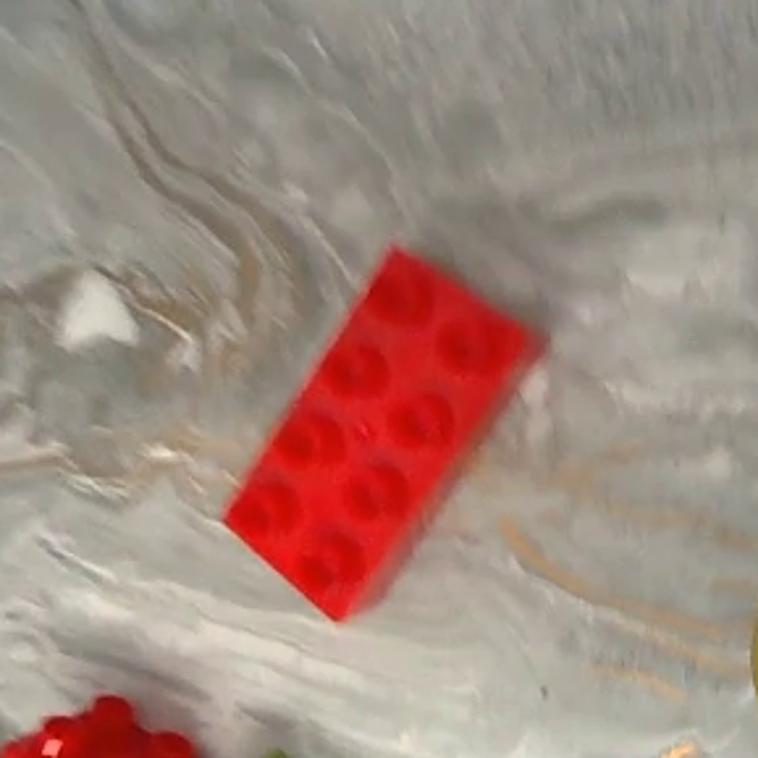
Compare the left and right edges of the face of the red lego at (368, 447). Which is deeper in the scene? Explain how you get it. Normal (right, down, forward): [-0.36, 0.02, -0.93]
Result: The left edge
